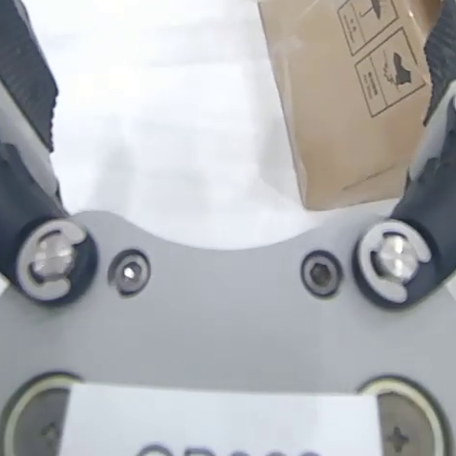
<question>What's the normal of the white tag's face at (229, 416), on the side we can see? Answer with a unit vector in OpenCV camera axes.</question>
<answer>x=0.03, y=-0.39, z=-0.92</answer>
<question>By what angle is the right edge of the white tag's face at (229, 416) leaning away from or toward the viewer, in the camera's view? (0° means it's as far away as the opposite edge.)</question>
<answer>2 degrees away</answer>
